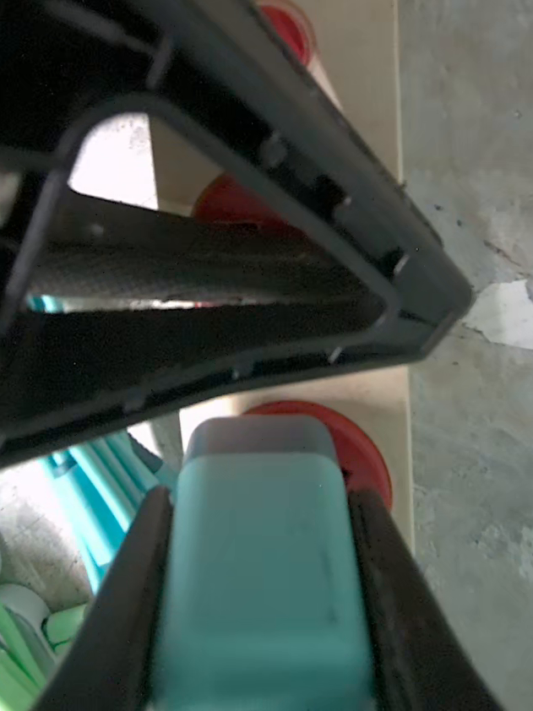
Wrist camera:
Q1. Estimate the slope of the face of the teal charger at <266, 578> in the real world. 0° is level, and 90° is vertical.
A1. 78 deg

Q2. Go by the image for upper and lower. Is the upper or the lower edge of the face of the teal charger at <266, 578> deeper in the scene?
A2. Upper

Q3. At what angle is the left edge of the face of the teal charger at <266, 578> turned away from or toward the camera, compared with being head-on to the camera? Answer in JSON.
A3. {"direction": "away", "degrees": 2}

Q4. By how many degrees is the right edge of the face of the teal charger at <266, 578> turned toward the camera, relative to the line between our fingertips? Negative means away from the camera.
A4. 3

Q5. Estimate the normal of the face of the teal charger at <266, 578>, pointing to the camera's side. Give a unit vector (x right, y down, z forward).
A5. x=-0.03, y=-0.80, z=-0.60

